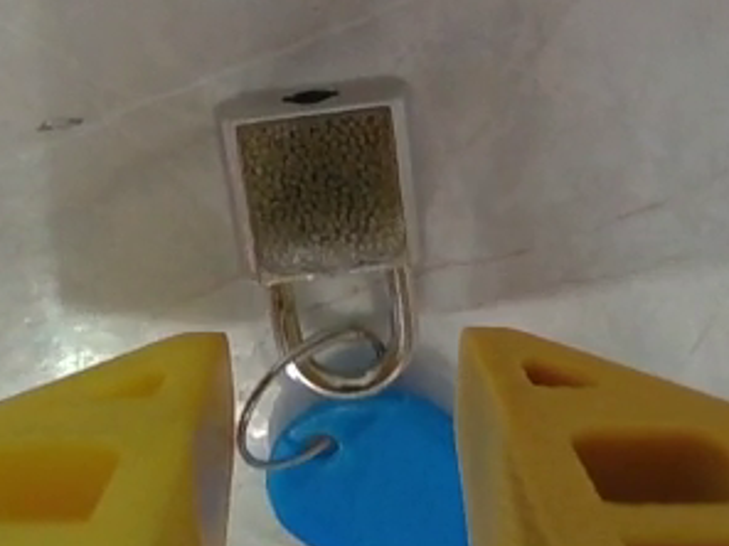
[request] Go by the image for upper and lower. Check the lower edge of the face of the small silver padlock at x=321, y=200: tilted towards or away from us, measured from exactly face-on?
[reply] Away from us.
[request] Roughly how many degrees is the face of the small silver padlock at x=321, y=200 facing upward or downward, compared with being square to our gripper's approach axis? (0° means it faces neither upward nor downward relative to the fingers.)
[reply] Upward by 11 degrees.
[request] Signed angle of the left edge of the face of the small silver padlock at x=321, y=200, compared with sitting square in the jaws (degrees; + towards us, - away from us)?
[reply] 5
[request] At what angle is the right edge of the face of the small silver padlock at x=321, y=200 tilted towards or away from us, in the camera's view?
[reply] Away from us by 4 degrees.
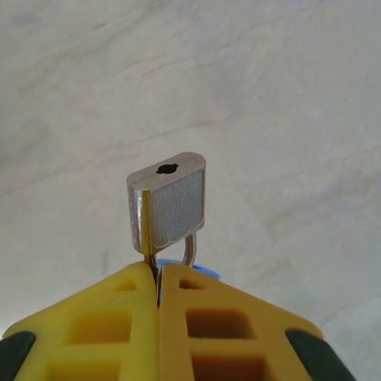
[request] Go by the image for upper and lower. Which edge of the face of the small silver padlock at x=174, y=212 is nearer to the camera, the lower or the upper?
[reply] The upper edge.
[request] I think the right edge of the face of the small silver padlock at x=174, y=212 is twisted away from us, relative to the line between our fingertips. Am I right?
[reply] Yes.
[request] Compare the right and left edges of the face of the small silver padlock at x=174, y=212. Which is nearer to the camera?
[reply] The left edge.
